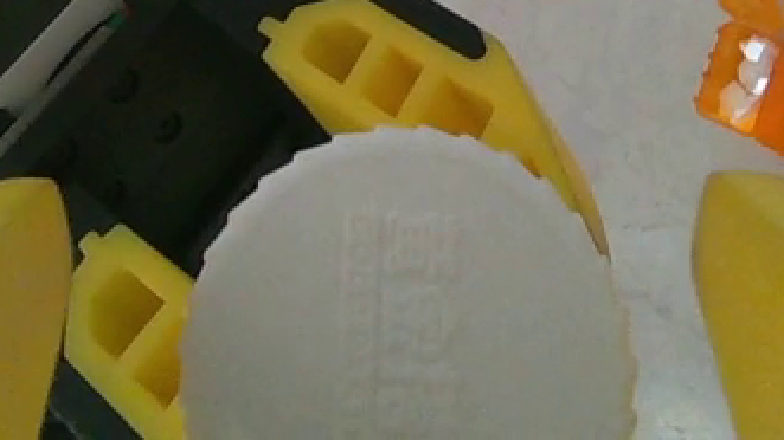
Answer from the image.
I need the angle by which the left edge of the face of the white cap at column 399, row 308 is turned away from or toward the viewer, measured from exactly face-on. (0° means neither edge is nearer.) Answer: 6 degrees away
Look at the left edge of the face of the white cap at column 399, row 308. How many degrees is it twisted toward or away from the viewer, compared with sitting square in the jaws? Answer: 7 degrees away
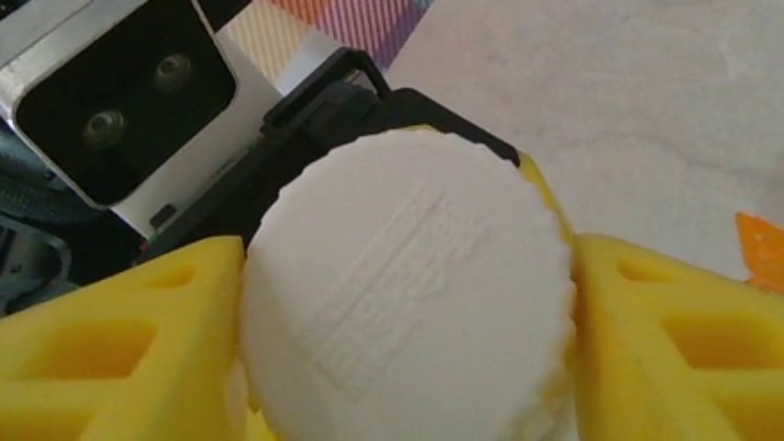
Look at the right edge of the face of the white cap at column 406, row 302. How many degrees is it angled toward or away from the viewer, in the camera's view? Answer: 12 degrees toward
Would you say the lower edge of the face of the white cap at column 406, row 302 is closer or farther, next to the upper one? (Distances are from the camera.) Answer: Closer
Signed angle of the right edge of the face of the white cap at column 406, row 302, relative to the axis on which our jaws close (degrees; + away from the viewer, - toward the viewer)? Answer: -11
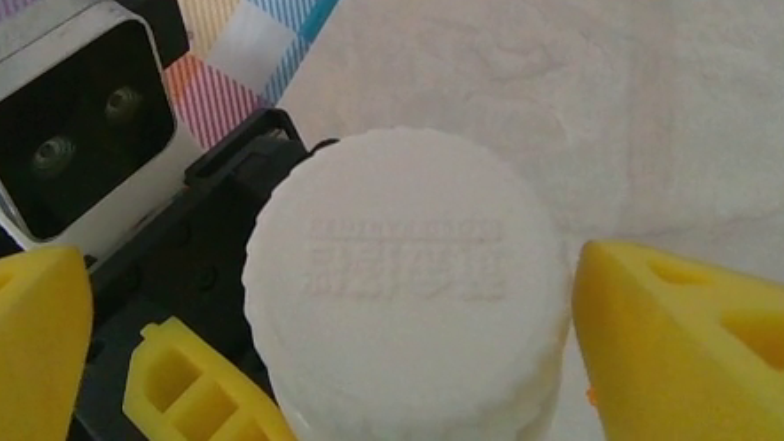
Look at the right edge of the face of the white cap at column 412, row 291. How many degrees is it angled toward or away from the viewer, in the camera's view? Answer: 2 degrees toward
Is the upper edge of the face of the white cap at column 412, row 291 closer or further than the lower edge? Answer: Further
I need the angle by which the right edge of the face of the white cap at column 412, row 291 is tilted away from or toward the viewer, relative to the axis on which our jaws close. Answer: 8 degrees toward
